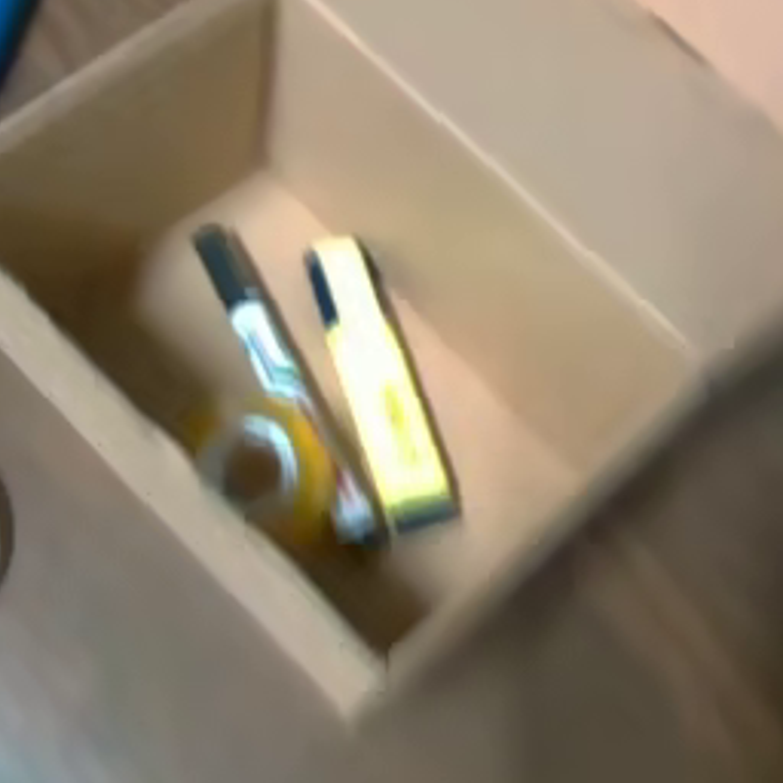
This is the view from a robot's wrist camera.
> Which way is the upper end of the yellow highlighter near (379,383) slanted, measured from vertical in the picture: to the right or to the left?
left
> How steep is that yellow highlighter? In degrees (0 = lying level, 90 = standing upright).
0°
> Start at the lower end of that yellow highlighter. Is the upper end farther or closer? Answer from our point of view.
farther
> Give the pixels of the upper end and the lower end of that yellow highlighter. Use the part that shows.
(329,237) and (427,525)
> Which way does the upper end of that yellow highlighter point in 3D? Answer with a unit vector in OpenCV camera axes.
x=-0.30, y=-0.88, z=0.36
